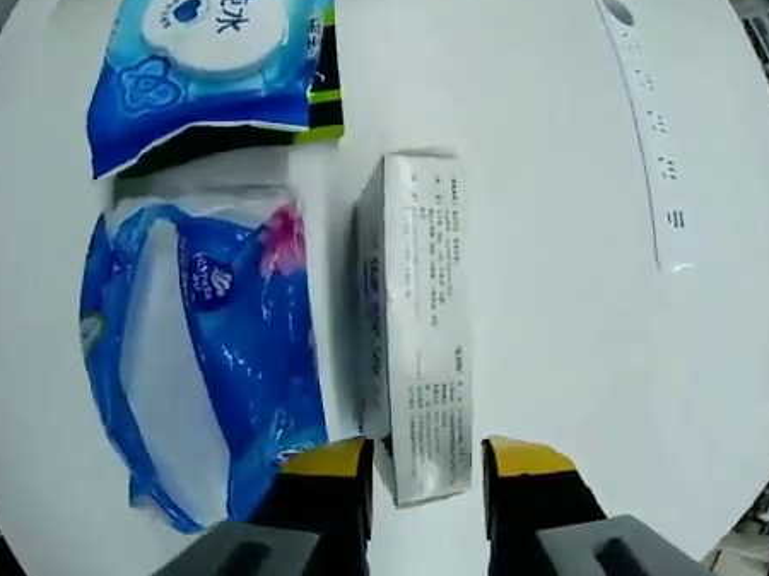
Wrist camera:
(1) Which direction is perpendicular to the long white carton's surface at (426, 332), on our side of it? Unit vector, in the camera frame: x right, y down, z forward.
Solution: (0.20, -0.02, -0.98)
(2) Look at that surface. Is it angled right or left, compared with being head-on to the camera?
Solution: Right.
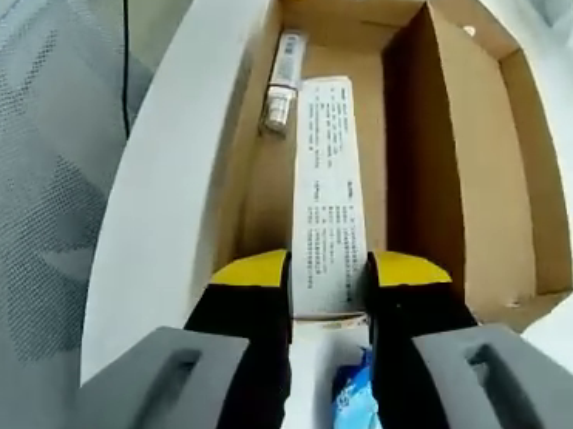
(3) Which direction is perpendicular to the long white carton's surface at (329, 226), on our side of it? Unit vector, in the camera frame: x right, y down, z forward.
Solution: (-0.11, -0.35, -0.93)
